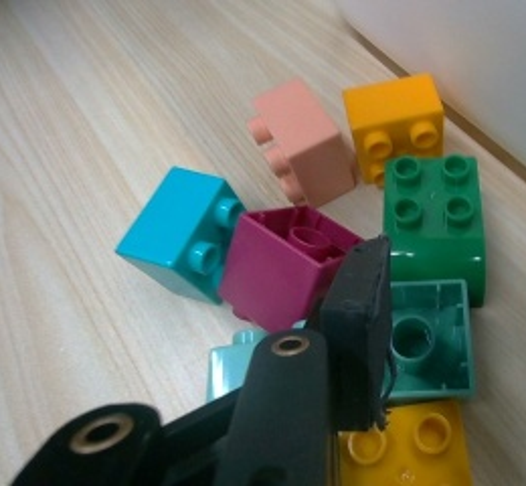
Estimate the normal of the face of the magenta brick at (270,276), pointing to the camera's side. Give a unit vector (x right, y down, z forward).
(-0.68, 0.15, -0.71)
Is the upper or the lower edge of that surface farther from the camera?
Lower
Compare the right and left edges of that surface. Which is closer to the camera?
Right
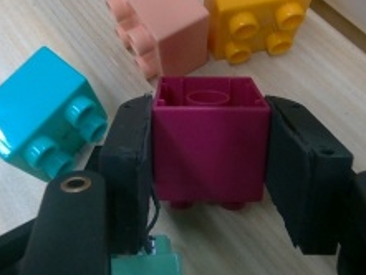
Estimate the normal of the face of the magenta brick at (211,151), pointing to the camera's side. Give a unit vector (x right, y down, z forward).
(0.01, 0.30, -0.95)
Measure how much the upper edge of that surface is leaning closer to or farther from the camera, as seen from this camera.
Closer by 20 degrees
